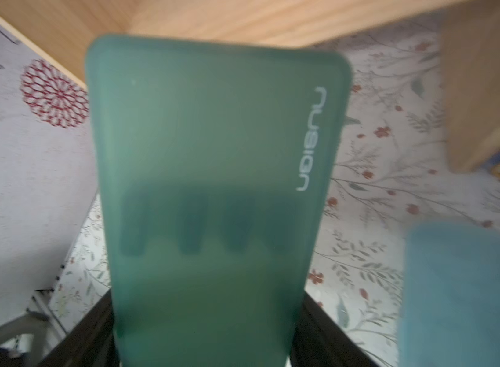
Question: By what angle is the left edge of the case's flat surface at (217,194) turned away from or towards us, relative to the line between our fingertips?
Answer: towards us by 2°

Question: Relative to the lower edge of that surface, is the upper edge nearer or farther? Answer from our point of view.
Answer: nearer

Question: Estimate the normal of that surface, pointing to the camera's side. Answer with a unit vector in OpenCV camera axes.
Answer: [0.24, 0.31, -0.92]

